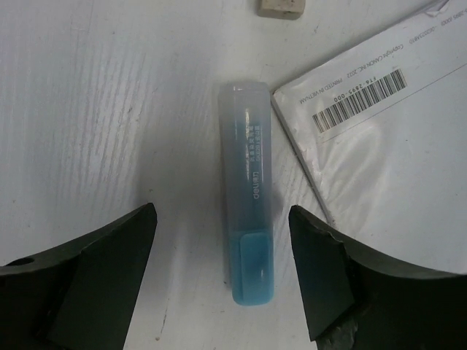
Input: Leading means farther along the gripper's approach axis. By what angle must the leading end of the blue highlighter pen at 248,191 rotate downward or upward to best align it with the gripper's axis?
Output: turn it 43 degrees down
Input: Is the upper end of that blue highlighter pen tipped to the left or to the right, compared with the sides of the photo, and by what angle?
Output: 2 degrees left
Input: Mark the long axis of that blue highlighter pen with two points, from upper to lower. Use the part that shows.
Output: 244,81 and 251,305
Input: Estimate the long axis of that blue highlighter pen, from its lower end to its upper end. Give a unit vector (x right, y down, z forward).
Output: [-0.04, -1.00, -0.05]
